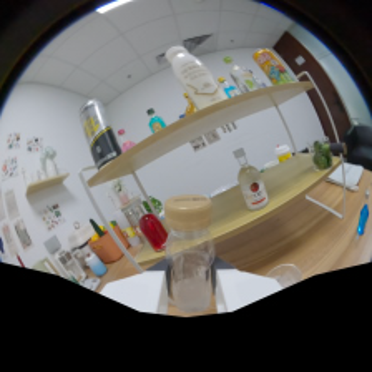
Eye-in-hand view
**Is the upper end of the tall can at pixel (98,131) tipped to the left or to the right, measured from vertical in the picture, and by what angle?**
22° left

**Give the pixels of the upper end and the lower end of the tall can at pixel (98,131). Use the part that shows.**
(87,101) and (111,161)

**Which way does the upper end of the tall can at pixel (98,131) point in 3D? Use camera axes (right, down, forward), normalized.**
[-0.46, -0.87, -0.18]

